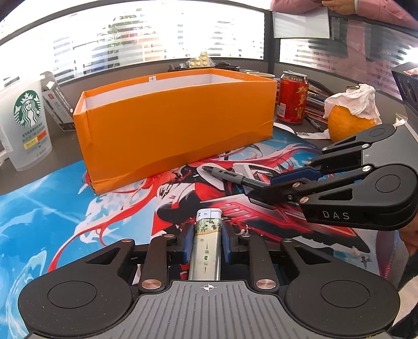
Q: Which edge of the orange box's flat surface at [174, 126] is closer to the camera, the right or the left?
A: The left edge
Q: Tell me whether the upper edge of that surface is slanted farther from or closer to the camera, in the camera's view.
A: Closer to the camera
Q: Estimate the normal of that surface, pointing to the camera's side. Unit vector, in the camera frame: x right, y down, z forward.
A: x=0.51, y=0.46, z=-0.73
